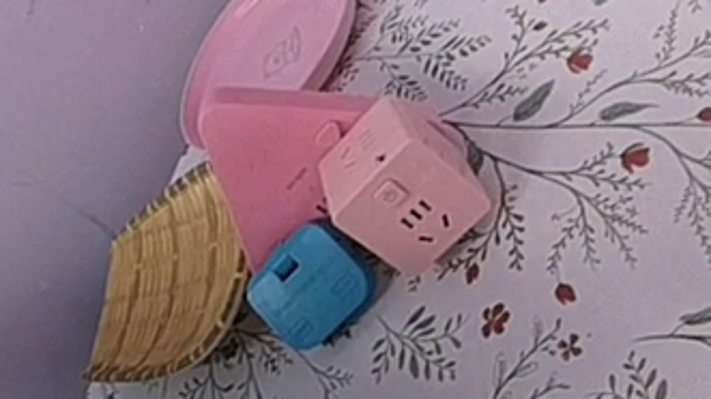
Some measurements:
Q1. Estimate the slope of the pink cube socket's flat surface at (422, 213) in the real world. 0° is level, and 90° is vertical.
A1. 78°

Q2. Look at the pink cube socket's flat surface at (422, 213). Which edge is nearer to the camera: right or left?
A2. the left edge

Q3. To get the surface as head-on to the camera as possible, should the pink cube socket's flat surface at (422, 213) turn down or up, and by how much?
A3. turn it 31° up

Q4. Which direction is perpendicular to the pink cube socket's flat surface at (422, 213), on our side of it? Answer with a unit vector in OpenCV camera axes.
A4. x=0.17, y=0.48, z=-0.86

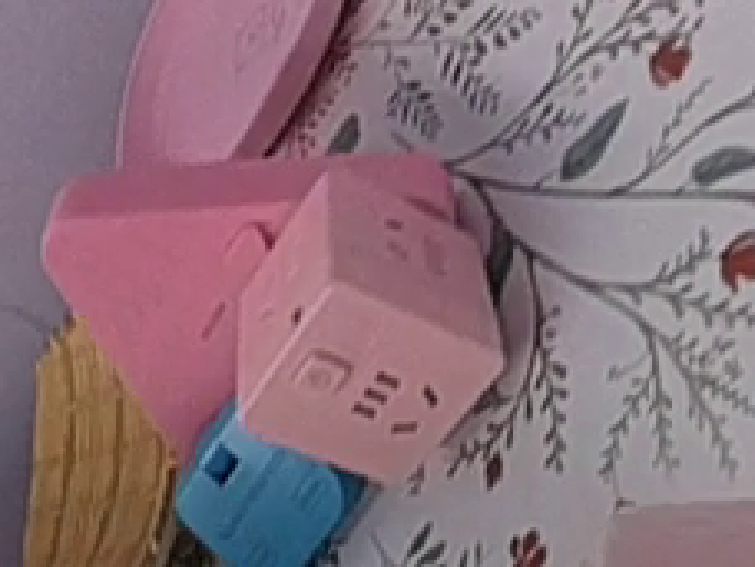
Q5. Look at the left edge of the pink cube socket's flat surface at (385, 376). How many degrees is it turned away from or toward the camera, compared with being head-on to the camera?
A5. 8° toward the camera

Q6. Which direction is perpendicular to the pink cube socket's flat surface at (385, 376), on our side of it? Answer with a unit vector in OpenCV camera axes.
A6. x=0.09, y=0.59, z=-0.80

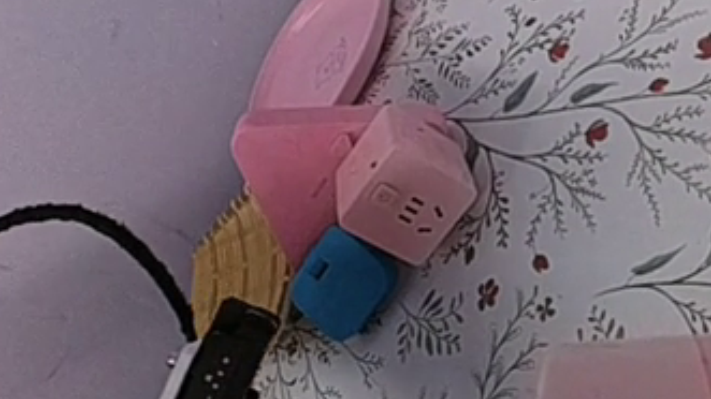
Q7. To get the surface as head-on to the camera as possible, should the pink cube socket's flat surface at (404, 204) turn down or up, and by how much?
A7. turn it 29° up

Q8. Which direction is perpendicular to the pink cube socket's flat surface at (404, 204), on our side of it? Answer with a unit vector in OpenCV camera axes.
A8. x=0.07, y=0.48, z=-0.88

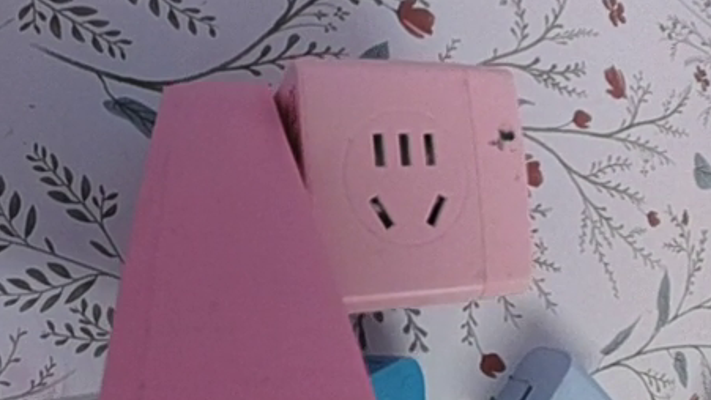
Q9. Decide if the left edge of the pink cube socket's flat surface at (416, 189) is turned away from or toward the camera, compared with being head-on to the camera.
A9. toward the camera

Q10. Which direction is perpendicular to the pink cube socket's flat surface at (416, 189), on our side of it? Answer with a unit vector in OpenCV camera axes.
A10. x=0.30, y=-0.10, z=-0.95

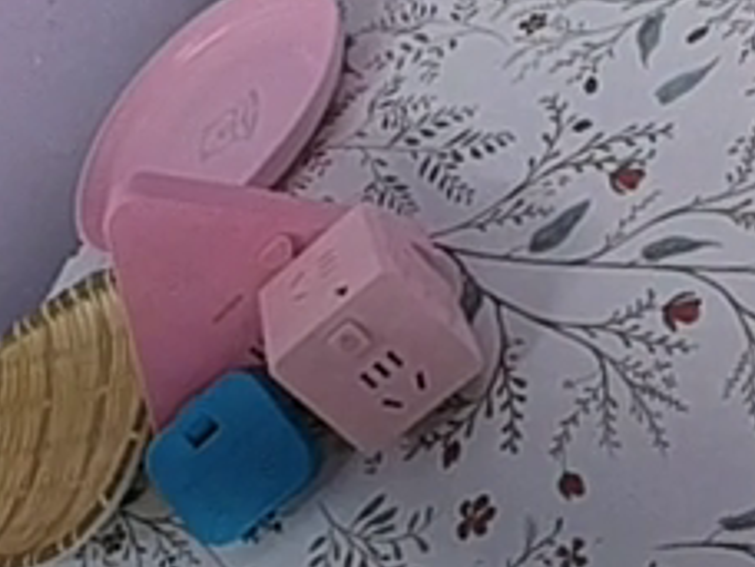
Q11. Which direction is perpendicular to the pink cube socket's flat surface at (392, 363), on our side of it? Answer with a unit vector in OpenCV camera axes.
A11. x=0.17, y=0.45, z=-0.88

